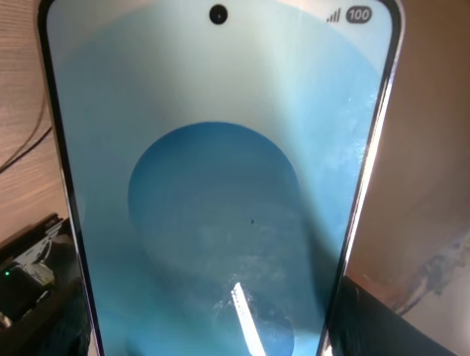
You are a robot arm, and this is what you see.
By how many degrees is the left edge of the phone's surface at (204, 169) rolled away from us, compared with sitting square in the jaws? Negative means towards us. 3
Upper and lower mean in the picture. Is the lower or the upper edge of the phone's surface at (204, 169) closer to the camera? Upper.
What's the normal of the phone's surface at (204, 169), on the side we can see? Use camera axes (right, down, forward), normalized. (0.02, 0.33, -0.94)
